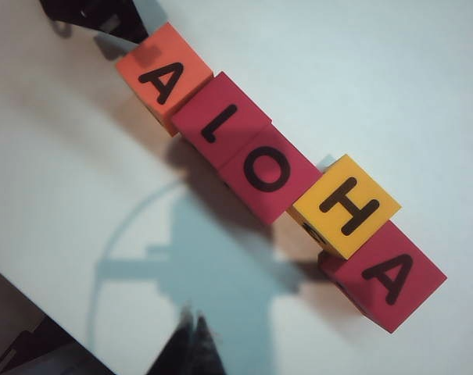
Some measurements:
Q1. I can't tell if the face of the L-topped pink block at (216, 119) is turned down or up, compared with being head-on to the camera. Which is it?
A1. up

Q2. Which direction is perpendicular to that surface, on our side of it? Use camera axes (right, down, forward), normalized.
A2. x=-0.01, y=-0.13, z=-0.99

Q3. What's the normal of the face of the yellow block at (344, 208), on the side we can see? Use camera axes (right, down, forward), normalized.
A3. x=-0.02, y=-0.15, z=-0.99

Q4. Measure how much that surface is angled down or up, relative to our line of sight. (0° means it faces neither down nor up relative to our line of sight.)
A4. 6° up

